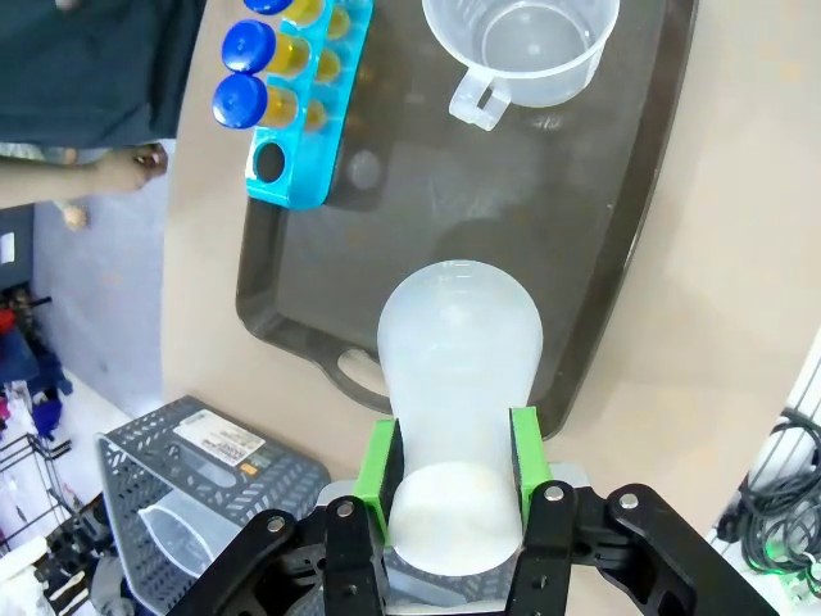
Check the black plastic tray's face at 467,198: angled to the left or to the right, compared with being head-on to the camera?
To the left

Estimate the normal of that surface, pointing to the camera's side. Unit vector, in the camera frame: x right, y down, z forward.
[-0.31, 0.26, -0.91]

